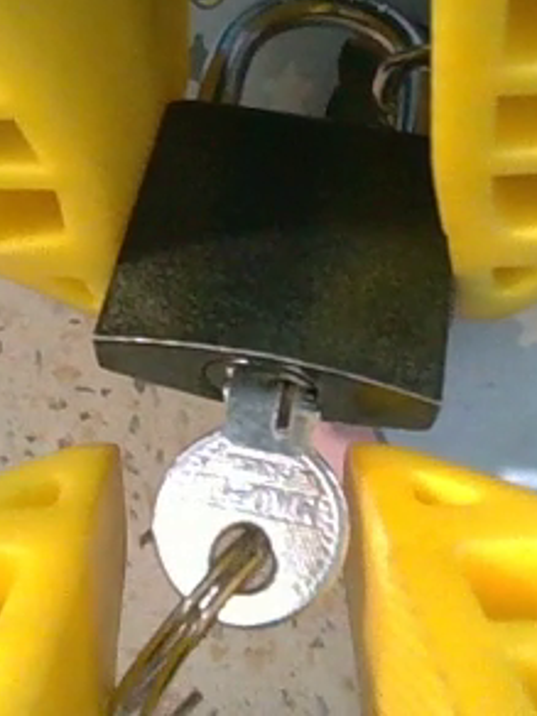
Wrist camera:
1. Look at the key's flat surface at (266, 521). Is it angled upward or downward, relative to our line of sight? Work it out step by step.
Normal (right, down, forward): (-0.08, 0.20, -0.98)
Result: down
